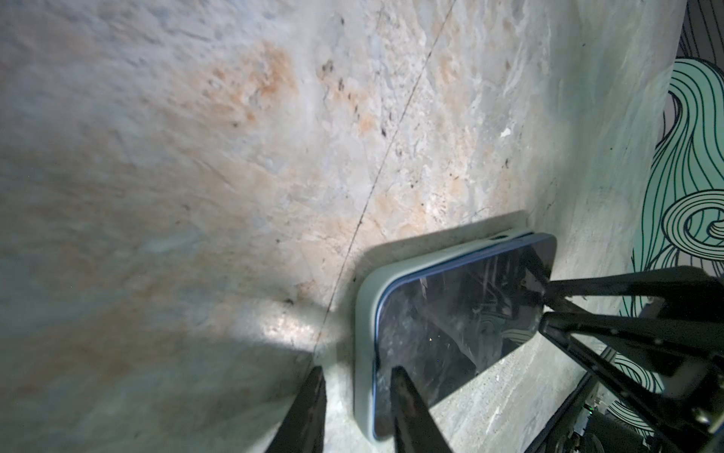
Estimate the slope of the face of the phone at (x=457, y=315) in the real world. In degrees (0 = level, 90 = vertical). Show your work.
Normal (right, down, forward): x=0.56, y=0.15, z=-0.82
Up: x=0.59, y=0.14, z=-0.79
Result: 3 degrees
